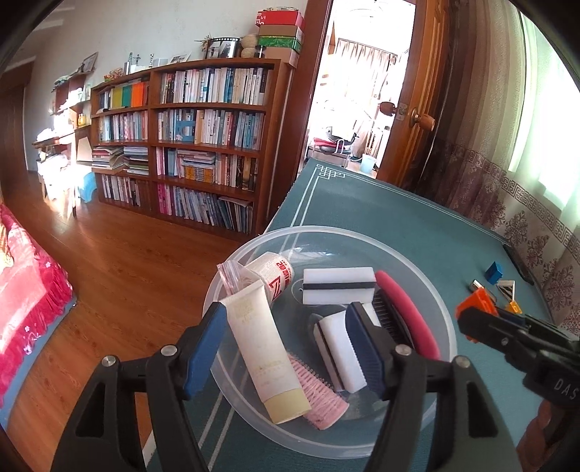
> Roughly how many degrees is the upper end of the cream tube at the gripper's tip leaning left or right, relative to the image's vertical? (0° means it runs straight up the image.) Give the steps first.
Ends: upper column 240, row 286; lower column 291, row 419
Result: Left by 21 deg
